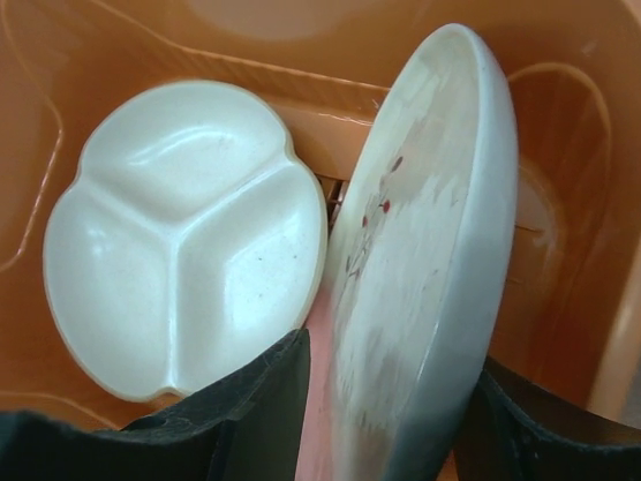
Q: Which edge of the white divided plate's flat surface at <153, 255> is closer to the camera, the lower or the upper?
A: Lower
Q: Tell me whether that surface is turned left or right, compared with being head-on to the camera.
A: Left
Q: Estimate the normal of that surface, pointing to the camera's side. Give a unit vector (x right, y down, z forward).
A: (-0.37, -0.15, -0.92)
